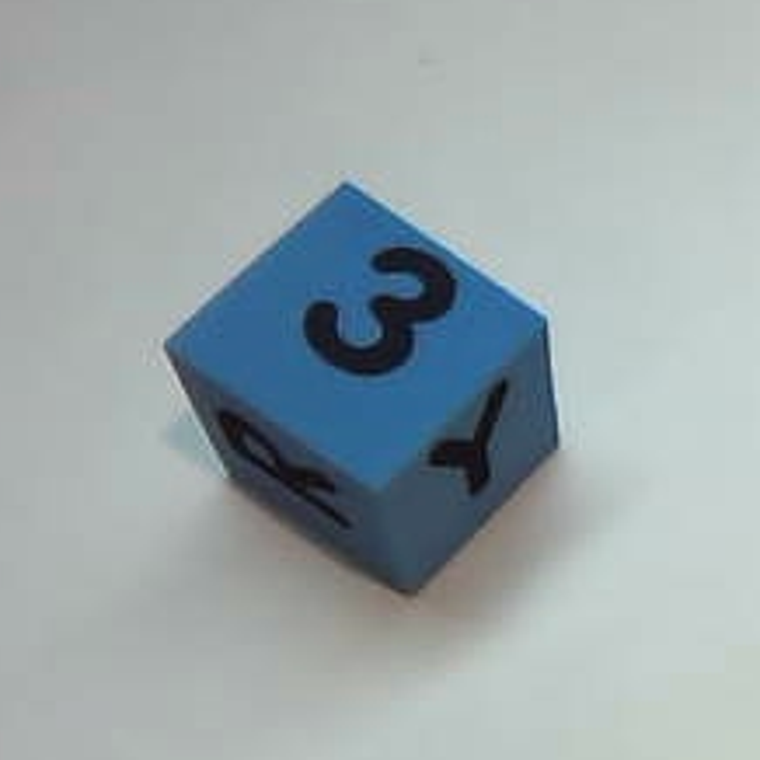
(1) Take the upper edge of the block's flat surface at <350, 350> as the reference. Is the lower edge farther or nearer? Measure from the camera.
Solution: Nearer.
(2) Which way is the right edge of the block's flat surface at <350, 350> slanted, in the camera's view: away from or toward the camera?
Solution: Toward the camera.
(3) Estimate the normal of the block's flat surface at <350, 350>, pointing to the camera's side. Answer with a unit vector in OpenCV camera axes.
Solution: (-0.12, -0.50, -0.86)
